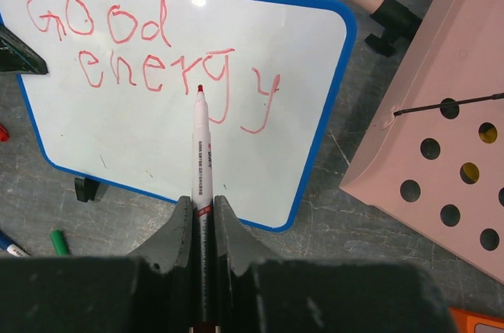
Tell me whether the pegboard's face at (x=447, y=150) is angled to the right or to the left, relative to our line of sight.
To the right.

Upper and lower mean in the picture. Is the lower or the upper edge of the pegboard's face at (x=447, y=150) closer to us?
The lower edge.

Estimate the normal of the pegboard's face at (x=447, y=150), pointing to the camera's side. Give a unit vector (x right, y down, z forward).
(0.26, -0.07, -0.96)

